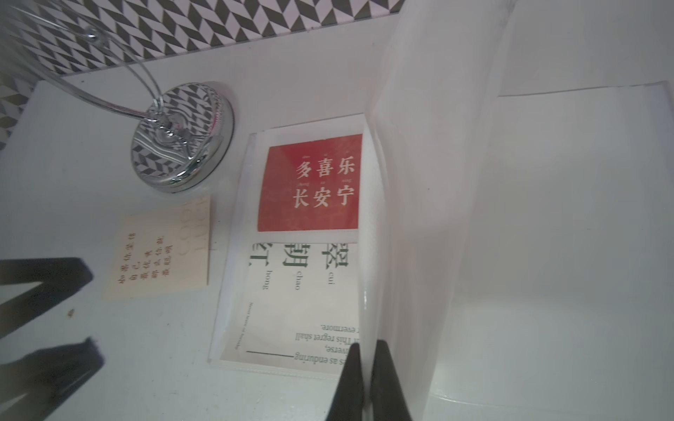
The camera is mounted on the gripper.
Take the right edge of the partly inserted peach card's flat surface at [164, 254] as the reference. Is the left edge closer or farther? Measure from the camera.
farther

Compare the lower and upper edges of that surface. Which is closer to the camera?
the lower edge

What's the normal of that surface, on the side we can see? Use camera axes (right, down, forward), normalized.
x=-0.28, y=-0.31, z=-0.91

